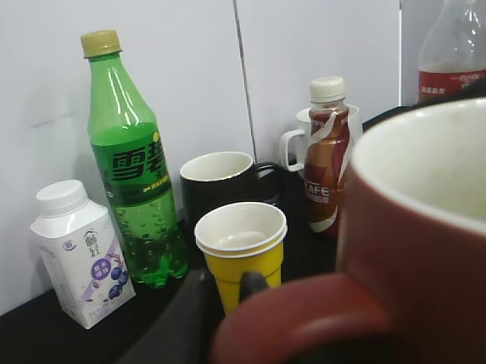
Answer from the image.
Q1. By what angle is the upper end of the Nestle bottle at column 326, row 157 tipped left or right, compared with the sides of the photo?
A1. 3 deg right.

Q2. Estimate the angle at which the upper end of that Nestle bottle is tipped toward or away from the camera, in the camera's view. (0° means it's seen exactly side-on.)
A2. 12 deg toward.

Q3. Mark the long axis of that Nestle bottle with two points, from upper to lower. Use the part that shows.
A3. column 331, row 76 and column 322, row 236

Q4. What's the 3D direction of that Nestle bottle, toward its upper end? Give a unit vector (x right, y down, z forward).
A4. (0.00, -0.96, -0.26)

